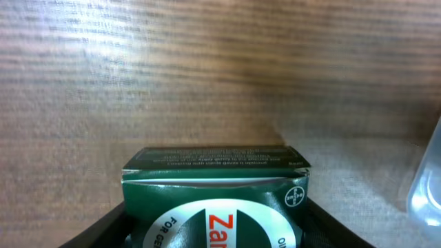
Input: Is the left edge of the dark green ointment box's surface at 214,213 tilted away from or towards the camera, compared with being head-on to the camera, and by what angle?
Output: away by 2 degrees
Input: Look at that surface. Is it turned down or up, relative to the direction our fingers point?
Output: up
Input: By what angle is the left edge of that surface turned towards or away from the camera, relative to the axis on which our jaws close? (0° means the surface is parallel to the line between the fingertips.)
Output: 0 degrees
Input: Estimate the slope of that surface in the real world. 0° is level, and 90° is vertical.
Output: 3 degrees
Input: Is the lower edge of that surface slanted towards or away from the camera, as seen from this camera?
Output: away
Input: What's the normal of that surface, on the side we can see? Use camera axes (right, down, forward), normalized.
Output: [0.00, 0.27, -0.96]
